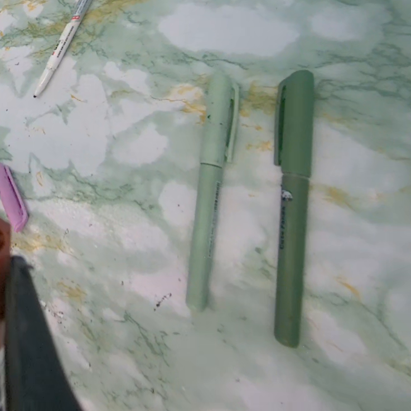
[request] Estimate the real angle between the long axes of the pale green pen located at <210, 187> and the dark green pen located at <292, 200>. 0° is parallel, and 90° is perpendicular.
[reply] 3 degrees
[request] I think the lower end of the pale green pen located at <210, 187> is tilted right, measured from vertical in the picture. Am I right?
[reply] No
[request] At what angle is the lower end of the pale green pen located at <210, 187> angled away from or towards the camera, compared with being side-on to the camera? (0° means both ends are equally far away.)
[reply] Towards by 6 degrees
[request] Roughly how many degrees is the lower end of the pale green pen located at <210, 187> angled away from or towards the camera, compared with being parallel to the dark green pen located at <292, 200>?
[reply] Away by 1 degree
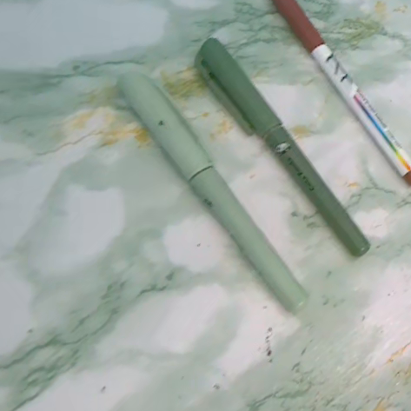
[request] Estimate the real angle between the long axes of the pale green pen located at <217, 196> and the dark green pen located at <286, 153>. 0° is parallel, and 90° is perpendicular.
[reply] 3 degrees
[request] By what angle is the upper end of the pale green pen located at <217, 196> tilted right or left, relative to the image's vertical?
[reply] Left by 36 degrees
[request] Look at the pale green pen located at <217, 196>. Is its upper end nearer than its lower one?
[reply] No
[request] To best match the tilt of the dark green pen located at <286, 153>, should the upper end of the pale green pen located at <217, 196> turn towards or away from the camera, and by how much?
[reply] 0 degrees
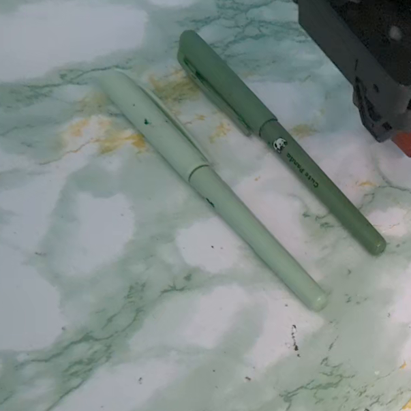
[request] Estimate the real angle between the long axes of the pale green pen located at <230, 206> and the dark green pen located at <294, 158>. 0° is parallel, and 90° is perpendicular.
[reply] 2 degrees
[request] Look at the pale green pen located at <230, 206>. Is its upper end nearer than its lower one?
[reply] No
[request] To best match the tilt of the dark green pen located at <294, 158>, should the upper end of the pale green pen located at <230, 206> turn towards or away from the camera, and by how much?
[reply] 0 degrees
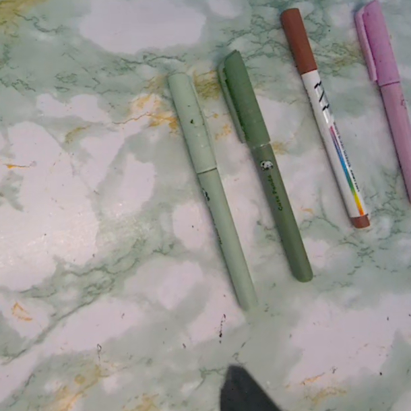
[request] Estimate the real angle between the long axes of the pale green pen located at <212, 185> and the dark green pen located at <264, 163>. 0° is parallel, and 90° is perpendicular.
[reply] 2 degrees
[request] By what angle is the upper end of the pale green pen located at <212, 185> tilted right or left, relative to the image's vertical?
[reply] Left by 17 degrees
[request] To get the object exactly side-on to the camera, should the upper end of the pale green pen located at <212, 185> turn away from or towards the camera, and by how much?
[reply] Turn it away from the camera by 7 degrees
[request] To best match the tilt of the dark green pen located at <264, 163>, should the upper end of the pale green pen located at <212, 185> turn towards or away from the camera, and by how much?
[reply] 0 degrees
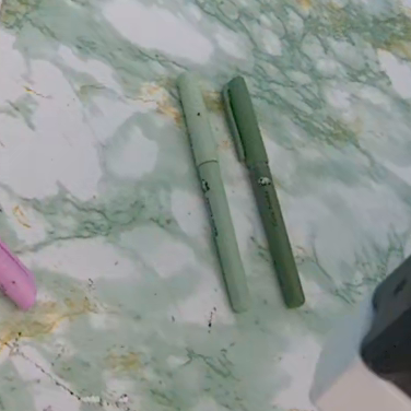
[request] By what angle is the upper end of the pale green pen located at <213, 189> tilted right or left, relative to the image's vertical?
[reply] Left by 13 degrees
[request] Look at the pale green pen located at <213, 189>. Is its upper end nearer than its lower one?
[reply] No
